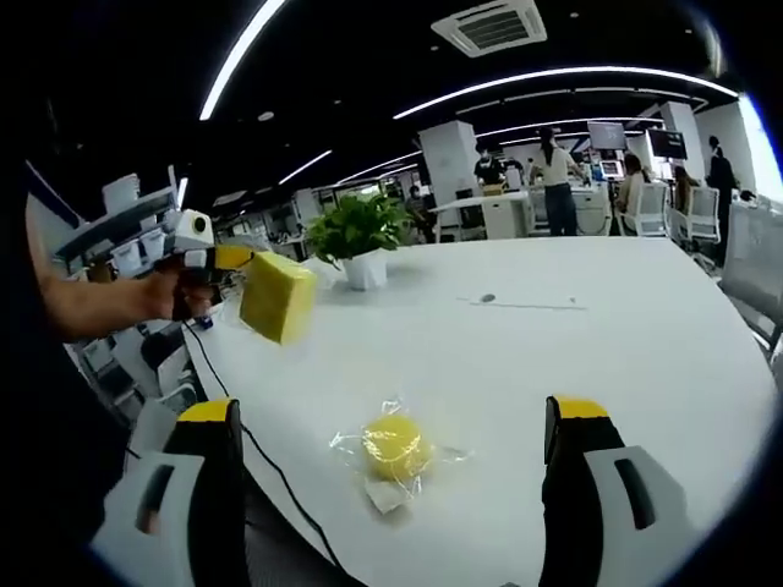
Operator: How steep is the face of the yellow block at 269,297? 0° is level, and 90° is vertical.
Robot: 71°.
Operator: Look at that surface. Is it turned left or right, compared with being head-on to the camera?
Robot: Left.
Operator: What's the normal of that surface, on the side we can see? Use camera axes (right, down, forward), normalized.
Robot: (-0.26, 0.06, -0.96)
